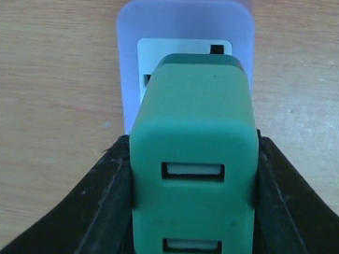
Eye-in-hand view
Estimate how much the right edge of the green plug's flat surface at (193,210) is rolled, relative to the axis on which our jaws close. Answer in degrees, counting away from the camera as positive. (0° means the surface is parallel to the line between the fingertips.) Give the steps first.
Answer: Normal (right, down, forward): x=-0.10, y=0.36, z=-0.93
Line between the fingertips: x=1.00, y=0.02, z=-0.07
Result: -1
